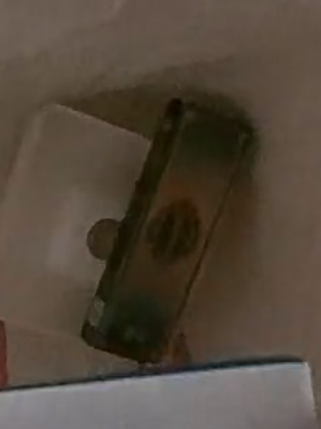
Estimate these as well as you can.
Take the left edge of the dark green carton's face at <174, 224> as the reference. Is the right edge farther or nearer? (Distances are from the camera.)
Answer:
Farther
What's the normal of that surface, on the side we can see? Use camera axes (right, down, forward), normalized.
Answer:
(0.16, 0.11, -0.98)
